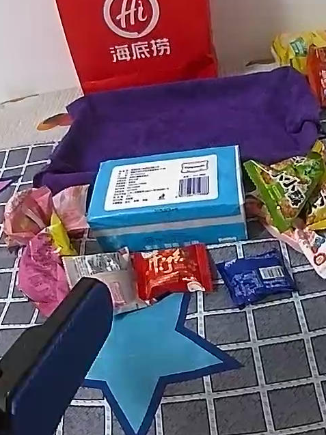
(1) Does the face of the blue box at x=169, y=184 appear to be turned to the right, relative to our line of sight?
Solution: no
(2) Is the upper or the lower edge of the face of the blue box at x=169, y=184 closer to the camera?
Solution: lower
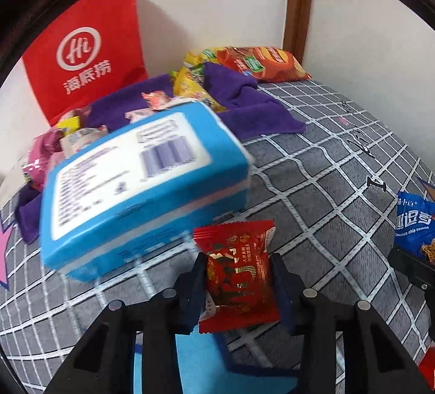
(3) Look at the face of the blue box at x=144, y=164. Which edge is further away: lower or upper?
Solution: upper
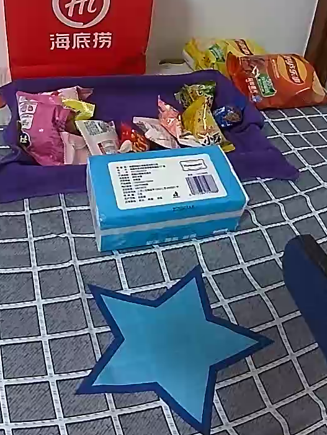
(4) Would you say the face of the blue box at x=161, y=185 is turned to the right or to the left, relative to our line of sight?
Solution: right
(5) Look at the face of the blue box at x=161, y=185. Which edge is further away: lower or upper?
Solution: upper
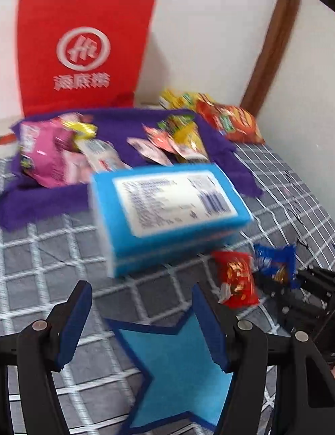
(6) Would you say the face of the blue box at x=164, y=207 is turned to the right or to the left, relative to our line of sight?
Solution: right
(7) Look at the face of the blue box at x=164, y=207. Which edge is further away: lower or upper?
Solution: upper
